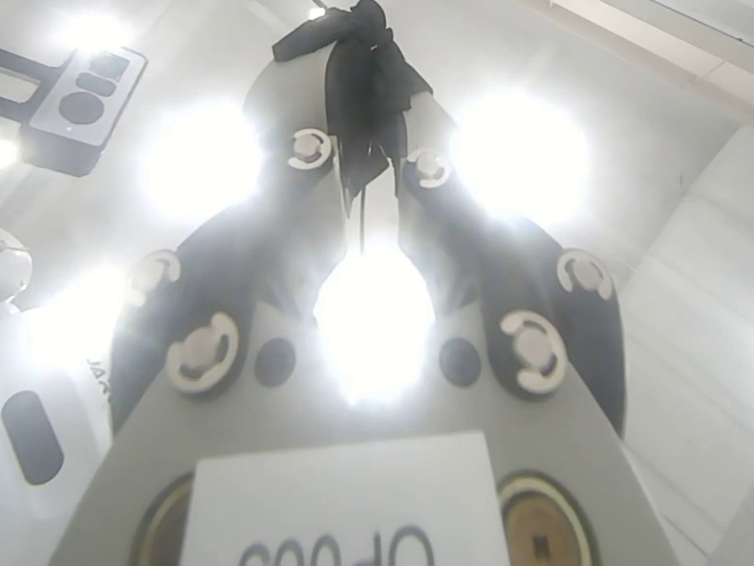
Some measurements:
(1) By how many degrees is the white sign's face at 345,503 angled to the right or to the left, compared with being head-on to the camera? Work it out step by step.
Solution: Normal (right, down, forward): [-0.02, -0.38, -0.92]
Result: Left by 4 degrees.
